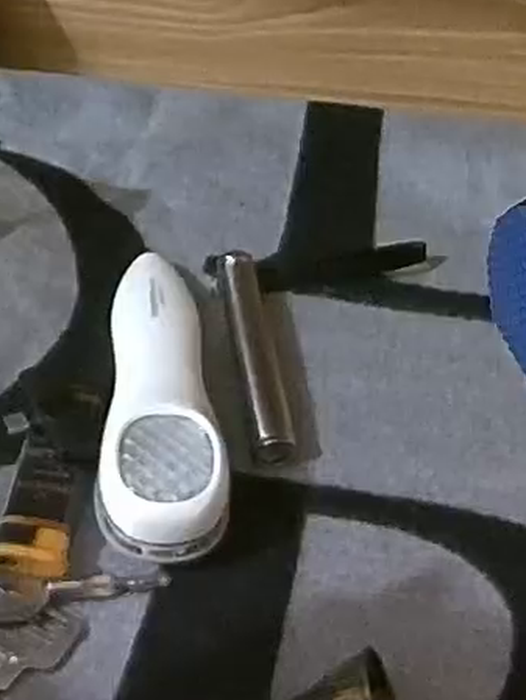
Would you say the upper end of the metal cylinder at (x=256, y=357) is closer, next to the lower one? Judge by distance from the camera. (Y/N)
N
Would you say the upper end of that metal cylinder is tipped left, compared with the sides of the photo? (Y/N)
Y
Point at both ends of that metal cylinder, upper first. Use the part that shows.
(x=230, y=251) and (x=282, y=463)
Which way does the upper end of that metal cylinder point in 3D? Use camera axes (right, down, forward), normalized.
[-0.19, -0.74, 0.64]
